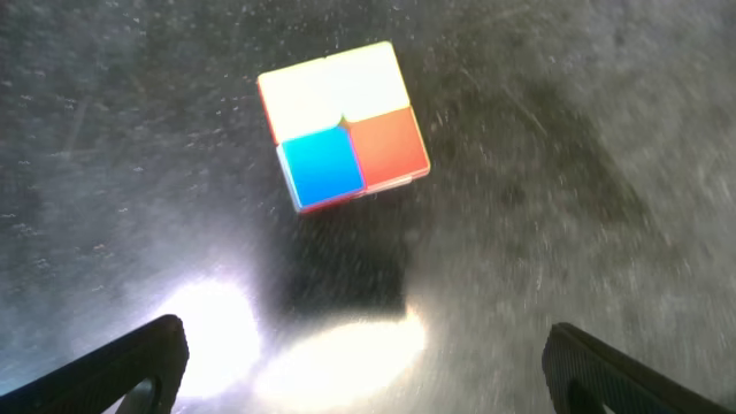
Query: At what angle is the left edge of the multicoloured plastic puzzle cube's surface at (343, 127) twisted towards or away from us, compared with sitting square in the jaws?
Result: Towards by 8°
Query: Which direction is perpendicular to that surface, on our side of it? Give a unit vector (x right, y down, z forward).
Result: (0.13, -0.05, -0.99)
